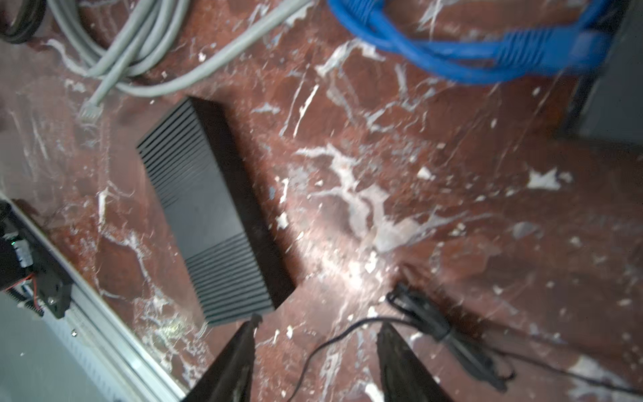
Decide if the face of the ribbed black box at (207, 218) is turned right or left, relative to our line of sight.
left
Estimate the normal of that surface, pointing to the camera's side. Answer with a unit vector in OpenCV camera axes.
(-0.35, 0.15, -0.92)
